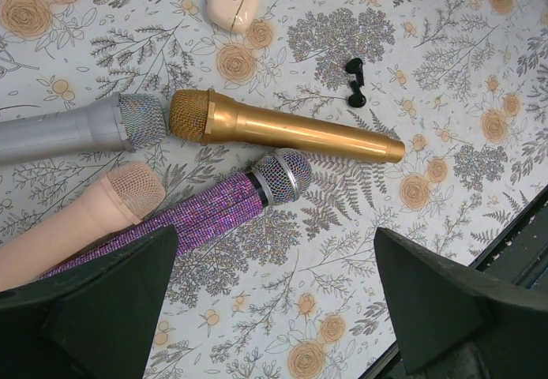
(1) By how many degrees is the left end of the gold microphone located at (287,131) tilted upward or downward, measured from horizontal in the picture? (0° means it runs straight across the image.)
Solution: 10 deg upward
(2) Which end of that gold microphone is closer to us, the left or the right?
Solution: the left end
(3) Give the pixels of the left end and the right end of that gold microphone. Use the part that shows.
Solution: (169,110) and (404,152)
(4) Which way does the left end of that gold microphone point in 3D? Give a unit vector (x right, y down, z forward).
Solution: [-0.93, -0.10, -0.35]
